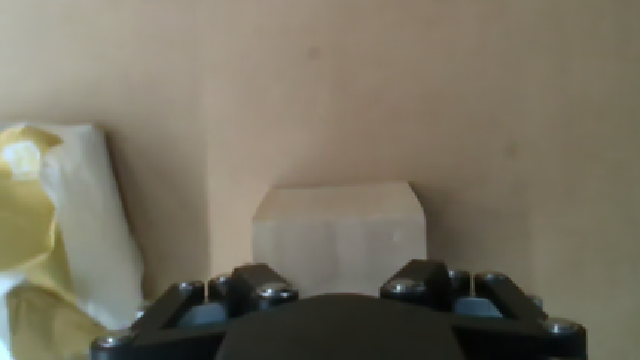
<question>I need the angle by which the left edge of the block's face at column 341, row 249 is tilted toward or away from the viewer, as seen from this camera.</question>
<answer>4° away.</answer>
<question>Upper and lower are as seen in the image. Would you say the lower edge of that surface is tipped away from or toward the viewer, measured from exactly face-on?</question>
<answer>Away.</answer>
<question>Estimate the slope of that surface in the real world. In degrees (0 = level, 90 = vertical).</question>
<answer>6°.</answer>
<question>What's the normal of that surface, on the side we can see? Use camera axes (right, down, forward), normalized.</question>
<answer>x=-0.10, y=0.08, z=-0.99</answer>
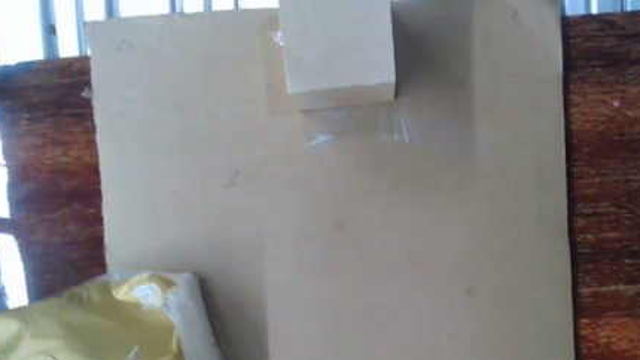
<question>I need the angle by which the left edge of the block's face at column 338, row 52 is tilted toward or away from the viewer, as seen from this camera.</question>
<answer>2° away.</answer>
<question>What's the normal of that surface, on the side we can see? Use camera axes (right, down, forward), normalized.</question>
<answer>x=-0.06, y=-0.04, z=-1.00</answer>
